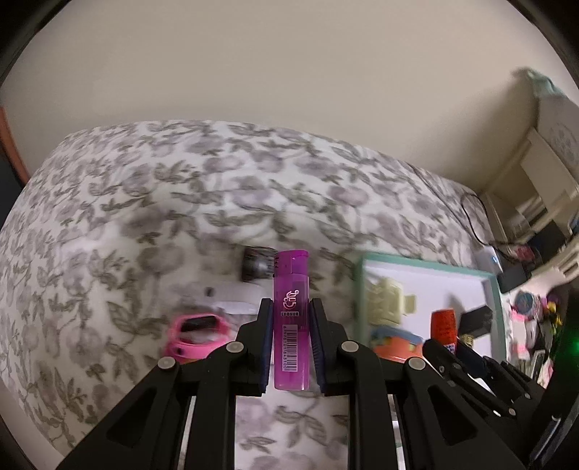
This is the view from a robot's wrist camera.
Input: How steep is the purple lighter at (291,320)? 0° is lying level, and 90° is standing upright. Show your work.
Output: Ends: upper (290,250); lower (291,390)
Axis, lower to upper (right, down, forward): [-0.01, -0.93, 0.37]
Up: [0.13, -0.53, -0.84]
Result: 11°.
